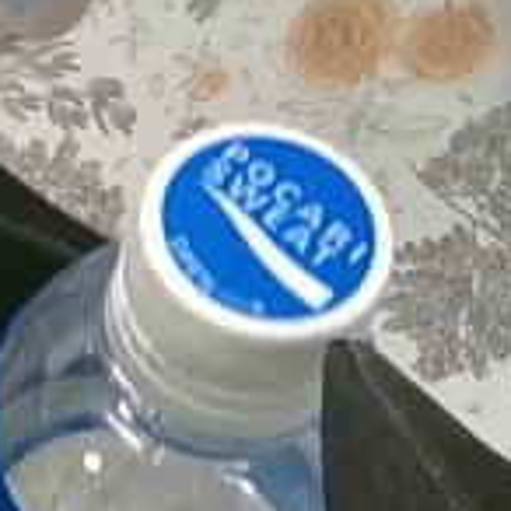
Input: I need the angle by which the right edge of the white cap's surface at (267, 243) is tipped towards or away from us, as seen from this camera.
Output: Away by 17°
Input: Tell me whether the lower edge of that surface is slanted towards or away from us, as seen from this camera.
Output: Towards
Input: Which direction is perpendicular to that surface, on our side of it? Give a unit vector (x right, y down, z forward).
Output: (0.25, -0.49, -0.84)
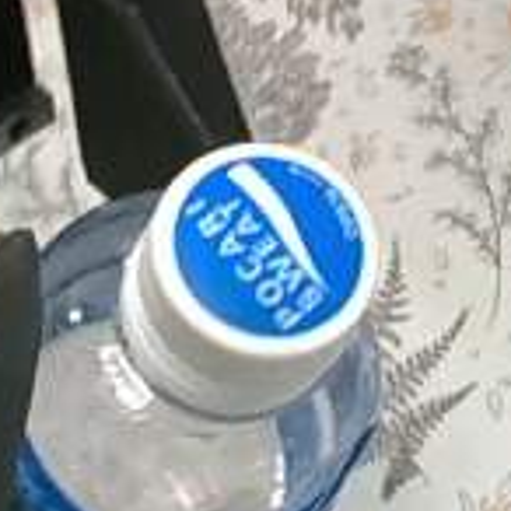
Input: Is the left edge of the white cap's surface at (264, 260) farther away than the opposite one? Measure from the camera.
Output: No
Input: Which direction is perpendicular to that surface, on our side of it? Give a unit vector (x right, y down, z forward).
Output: (0.25, -0.24, -0.94)
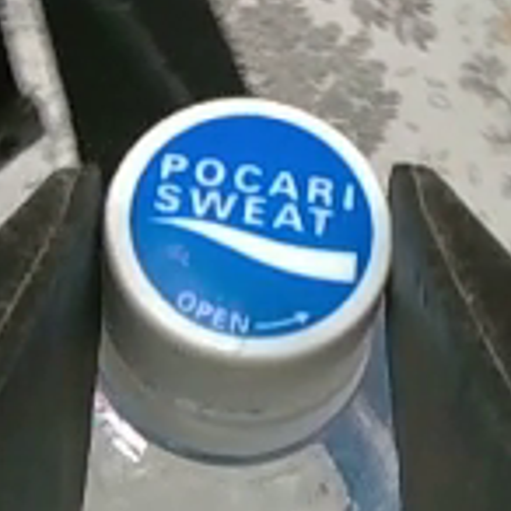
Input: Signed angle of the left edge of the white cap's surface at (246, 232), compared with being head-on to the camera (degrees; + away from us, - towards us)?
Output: -6
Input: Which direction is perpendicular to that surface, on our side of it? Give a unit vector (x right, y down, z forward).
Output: (0.10, -0.51, -0.85)
